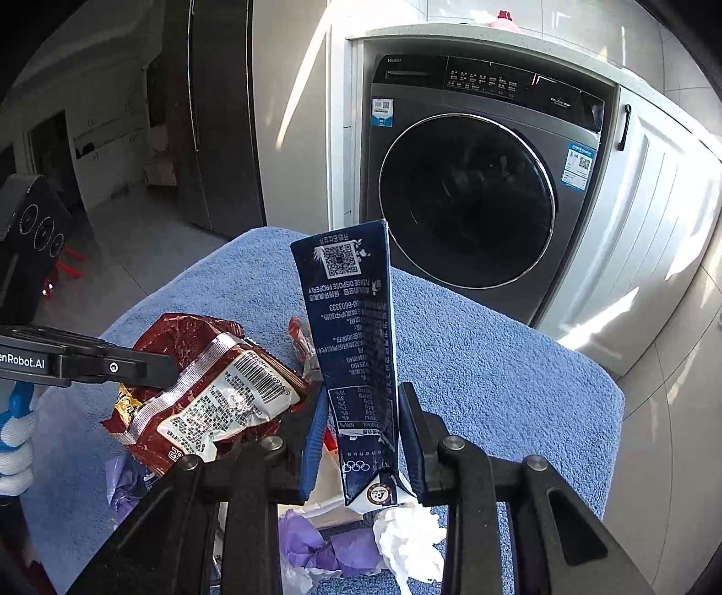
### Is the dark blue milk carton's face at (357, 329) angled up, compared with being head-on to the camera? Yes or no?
No

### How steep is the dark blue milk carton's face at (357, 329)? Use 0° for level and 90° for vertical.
61°

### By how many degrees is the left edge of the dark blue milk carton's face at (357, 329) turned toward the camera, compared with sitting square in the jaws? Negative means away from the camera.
-12

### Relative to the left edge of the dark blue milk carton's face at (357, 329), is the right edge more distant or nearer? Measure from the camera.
Nearer

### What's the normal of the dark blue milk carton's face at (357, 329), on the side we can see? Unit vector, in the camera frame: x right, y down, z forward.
[-0.21, 0.17, -0.96]

